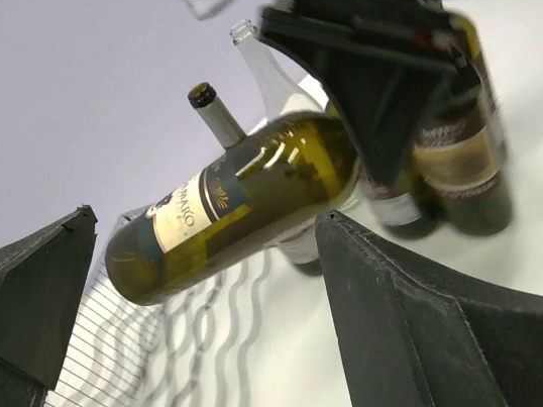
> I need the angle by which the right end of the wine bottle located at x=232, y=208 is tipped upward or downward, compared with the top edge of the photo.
33 degrees upward
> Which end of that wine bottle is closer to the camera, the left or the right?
the right end
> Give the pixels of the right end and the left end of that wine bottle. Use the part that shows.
x=347, y=132 and x=113, y=285
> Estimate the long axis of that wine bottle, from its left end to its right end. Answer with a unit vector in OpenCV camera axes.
x=0.79, y=-0.49, z=-0.37
